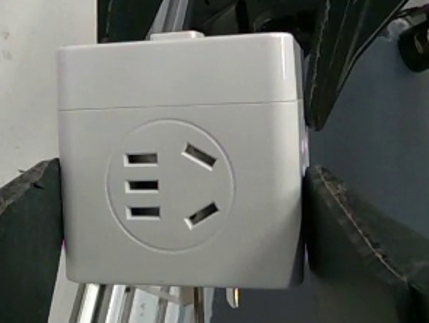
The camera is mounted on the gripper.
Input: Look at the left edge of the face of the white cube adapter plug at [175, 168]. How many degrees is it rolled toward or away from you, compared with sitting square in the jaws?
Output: away from me by 11°
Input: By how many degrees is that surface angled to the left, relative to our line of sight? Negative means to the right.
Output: 15
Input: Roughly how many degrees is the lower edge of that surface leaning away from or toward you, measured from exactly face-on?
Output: away from me by 7°
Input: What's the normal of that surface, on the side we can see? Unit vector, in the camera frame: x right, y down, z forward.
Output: (-0.19, 0.11, -0.97)
